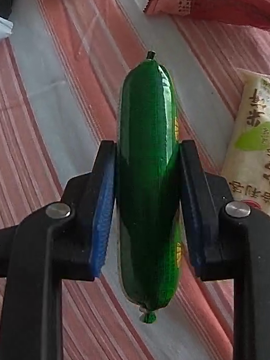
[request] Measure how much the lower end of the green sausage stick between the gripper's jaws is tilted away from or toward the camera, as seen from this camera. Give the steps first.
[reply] Ends: lower x=150, y=323; upper x=145, y=52
Axis, upper to lower (right, down, forward): (0.01, 0.99, -0.14)
Result: 7° toward
